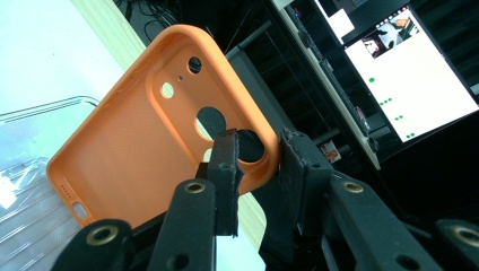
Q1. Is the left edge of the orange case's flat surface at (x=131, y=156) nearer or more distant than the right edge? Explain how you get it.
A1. Normal (right, down, forward): (-0.29, 0.28, -0.92)
Result: more distant

